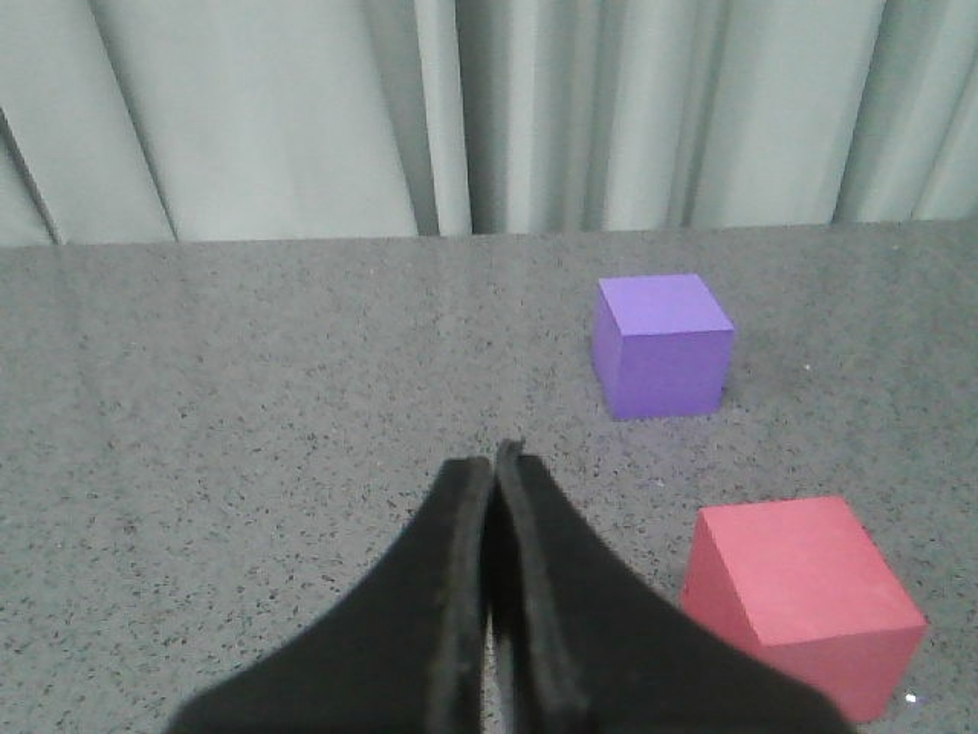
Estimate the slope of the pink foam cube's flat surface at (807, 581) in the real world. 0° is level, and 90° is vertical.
0°

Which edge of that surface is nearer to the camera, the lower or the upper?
lower

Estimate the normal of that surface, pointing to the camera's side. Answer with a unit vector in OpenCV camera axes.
x=0.00, y=-0.80, z=-0.60

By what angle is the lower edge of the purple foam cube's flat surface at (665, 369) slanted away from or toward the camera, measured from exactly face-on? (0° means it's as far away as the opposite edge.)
38° away

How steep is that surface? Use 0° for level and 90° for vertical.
89°

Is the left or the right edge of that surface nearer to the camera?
left

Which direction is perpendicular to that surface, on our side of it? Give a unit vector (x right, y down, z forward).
x=0.09, y=0.59, z=-0.80

